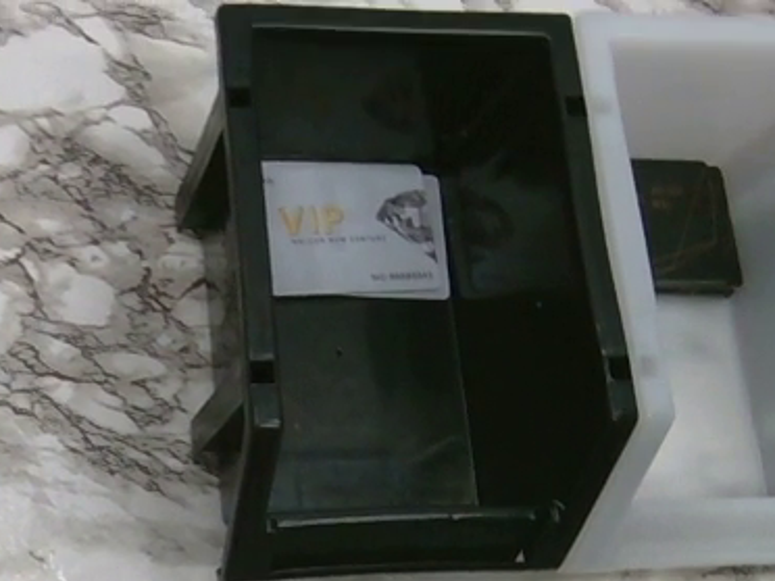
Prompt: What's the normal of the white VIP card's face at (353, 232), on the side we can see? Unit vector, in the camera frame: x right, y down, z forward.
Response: (0.40, -0.37, -0.84)

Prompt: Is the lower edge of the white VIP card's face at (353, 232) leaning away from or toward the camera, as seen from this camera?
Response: Toward the camera.

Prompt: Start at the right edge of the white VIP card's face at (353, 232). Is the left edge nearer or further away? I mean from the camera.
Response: Nearer.

